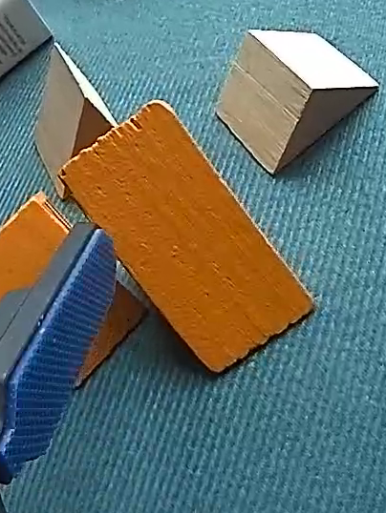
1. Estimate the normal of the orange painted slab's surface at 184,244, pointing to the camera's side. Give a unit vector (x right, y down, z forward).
(0.08, 0.19, -0.98)
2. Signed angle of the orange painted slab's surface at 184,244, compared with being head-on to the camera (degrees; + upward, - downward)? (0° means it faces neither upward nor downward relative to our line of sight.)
-10
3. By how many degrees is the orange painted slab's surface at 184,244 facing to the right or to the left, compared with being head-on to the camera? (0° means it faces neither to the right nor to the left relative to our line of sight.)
4° right
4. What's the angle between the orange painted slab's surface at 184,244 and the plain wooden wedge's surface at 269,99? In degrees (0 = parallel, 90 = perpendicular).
58°
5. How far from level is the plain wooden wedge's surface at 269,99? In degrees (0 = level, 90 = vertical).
44°
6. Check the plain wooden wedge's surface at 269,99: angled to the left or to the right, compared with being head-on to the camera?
left
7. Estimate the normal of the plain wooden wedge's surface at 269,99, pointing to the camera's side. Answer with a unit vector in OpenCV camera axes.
(-0.80, 0.18, -0.57)
